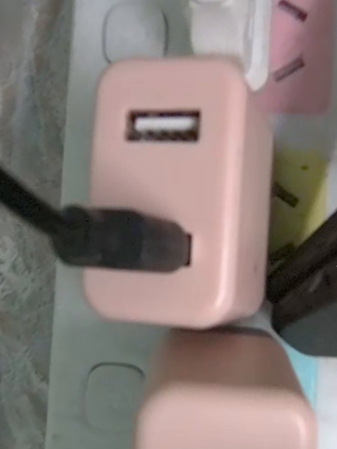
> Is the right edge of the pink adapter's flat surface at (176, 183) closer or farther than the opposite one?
closer
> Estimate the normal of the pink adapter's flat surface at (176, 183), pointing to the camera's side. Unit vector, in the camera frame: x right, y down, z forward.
x=-0.25, y=-0.03, z=-0.97
